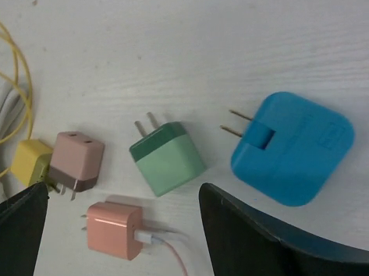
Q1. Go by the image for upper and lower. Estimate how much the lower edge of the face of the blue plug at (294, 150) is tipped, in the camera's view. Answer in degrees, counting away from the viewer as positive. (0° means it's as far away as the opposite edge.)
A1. 6

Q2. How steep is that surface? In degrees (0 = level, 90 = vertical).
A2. 1 degree

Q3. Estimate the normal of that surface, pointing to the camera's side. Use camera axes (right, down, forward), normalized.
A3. (-0.34, 0.06, -0.94)

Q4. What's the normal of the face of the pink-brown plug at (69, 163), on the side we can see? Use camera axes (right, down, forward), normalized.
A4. (-0.30, 0.03, -0.95)

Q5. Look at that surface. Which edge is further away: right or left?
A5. the left edge

